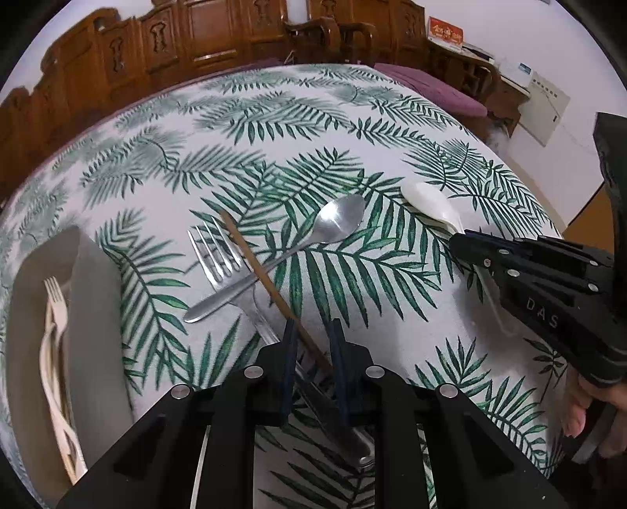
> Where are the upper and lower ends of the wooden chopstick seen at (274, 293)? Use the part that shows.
(221, 211) and (332, 372)
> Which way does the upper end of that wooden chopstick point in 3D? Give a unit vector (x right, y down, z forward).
(-0.58, -0.71, 0.40)
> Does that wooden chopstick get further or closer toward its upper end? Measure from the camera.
Further.
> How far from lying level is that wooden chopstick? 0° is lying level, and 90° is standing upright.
1 deg.
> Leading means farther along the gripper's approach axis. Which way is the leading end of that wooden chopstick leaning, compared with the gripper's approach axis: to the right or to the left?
To the left.
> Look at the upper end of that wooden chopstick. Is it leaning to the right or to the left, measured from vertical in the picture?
To the left.
